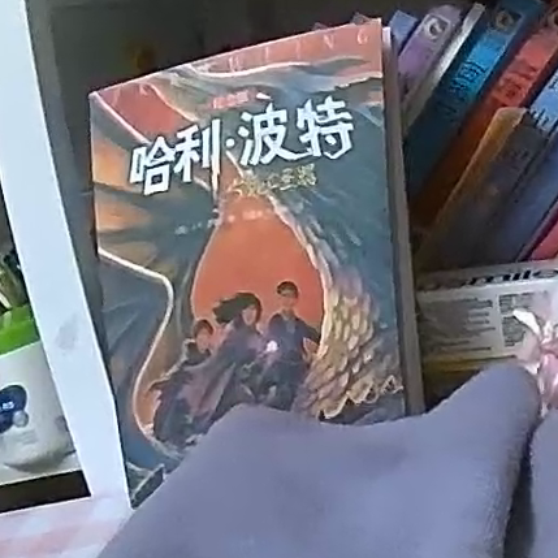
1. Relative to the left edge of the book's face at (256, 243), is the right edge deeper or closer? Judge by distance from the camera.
Closer
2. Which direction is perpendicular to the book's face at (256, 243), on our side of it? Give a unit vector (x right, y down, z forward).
x=-0.52, y=0.04, z=-0.85
